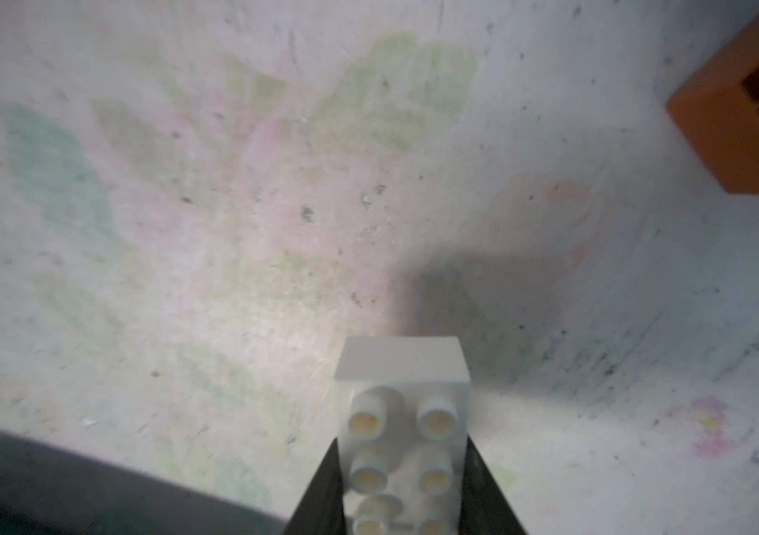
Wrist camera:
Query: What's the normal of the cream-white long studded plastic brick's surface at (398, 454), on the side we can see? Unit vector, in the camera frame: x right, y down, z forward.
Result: x=-0.01, y=0.15, z=-0.99
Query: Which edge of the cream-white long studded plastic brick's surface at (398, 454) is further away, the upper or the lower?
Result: lower
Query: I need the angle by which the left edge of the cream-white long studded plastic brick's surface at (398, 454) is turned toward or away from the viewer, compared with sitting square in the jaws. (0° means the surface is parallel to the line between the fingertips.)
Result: toward by 2 degrees
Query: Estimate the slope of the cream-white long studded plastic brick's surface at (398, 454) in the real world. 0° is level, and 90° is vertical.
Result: 9 degrees
